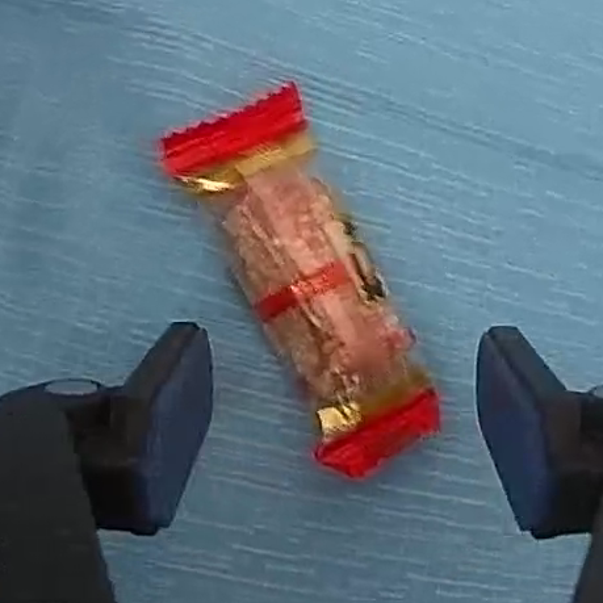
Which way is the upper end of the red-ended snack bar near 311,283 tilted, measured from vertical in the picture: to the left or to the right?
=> left
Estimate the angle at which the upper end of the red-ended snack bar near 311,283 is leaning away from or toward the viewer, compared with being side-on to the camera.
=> 10 deg away
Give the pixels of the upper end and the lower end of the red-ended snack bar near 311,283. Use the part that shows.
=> 227,106 and 398,458
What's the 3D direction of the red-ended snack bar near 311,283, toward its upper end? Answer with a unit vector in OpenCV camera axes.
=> x=-0.43, y=-0.89, z=0.15
